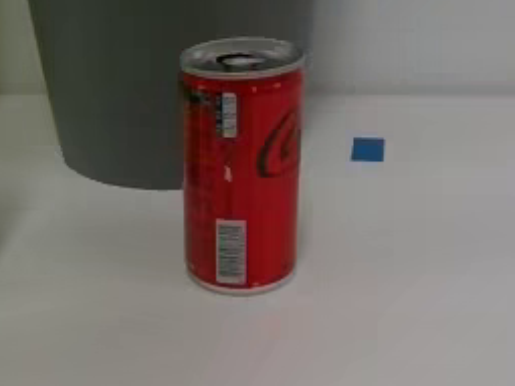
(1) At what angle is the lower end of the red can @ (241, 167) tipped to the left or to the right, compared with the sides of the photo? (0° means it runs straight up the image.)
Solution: 1° left.
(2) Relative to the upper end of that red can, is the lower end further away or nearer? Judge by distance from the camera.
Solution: Further away.
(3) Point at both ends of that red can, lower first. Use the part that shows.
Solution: (239, 292) and (243, 38)
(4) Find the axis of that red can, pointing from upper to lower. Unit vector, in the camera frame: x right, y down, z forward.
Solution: x=-0.02, y=0.90, z=0.43
